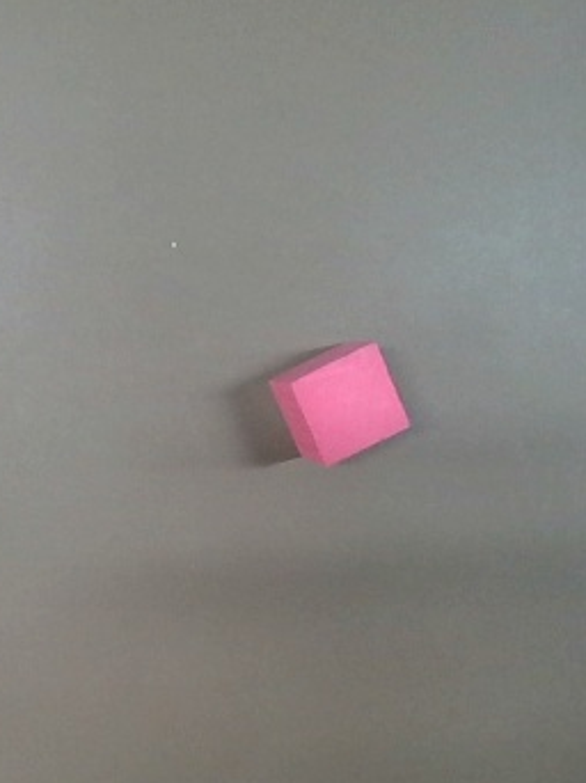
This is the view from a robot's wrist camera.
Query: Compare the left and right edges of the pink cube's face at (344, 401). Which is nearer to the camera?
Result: left
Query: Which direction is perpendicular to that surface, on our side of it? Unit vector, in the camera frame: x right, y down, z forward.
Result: (0.22, 0.04, -0.97)
